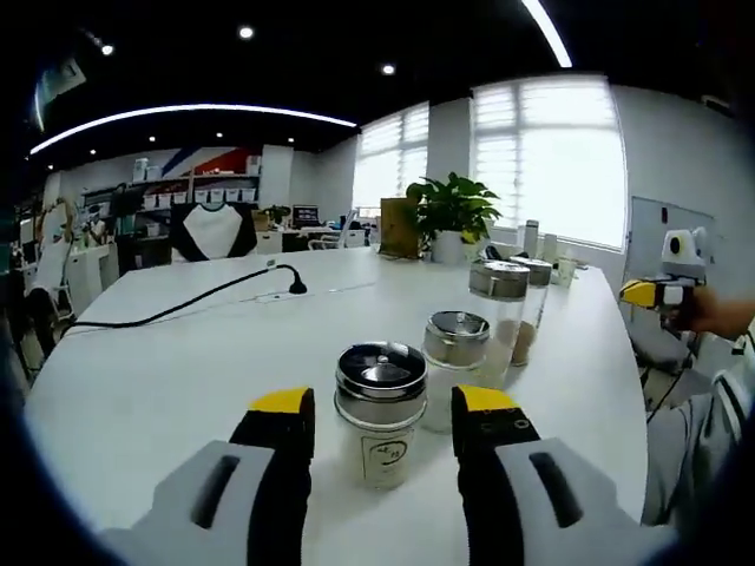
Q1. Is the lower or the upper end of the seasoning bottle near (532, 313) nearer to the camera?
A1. upper

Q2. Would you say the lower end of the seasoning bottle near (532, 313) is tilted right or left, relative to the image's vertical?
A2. left

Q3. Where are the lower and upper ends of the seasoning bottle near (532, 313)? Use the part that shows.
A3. (517, 365) and (542, 260)

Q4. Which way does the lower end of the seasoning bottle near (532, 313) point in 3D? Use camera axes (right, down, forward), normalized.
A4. (-0.06, 0.97, 0.24)

